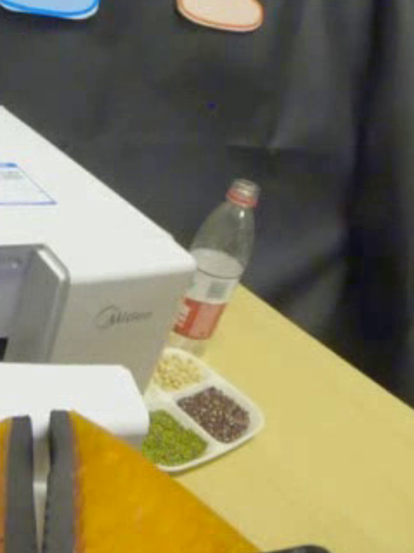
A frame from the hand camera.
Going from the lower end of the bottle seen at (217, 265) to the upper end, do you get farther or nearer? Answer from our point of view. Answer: nearer
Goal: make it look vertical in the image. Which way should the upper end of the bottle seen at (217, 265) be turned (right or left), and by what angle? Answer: turn it 19 deg left
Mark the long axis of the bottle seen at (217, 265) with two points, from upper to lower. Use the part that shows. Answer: (244, 179) and (185, 350)
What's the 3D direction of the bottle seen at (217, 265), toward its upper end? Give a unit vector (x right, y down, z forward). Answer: x=0.27, y=-0.91, z=-0.30
